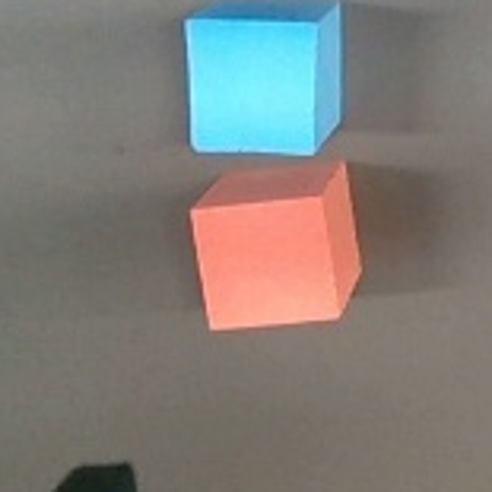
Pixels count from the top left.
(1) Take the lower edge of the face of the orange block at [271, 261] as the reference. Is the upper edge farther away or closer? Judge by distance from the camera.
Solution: closer
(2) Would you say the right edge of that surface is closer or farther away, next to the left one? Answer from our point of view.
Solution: closer
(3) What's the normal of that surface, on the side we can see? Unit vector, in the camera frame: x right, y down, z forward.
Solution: x=-0.23, y=0.34, z=-0.91
